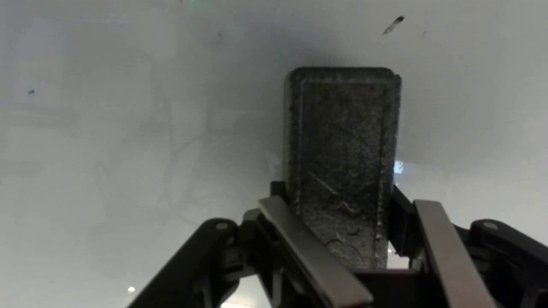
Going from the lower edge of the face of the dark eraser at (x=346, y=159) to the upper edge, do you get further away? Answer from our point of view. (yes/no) no
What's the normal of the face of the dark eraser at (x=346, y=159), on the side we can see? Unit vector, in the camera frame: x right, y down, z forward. (-0.01, 0.17, -0.99)
